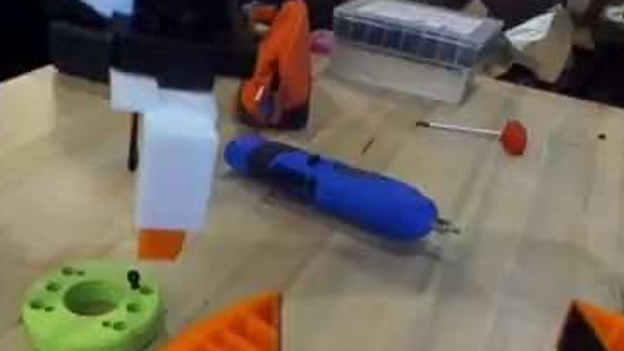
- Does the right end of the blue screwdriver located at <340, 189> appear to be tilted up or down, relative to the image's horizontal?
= Down
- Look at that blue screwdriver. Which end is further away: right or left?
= Left
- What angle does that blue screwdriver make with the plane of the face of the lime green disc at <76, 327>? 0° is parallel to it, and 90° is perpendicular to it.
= 1°
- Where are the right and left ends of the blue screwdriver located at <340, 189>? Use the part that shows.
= <457, 233> and <226, 146>
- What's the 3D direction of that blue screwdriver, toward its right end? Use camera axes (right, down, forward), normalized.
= x=0.84, y=0.32, z=-0.43
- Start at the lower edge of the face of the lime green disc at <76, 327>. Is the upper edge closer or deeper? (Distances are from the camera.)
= Deeper
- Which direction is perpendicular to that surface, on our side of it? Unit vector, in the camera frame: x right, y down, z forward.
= x=0.11, y=-0.88, z=-0.47
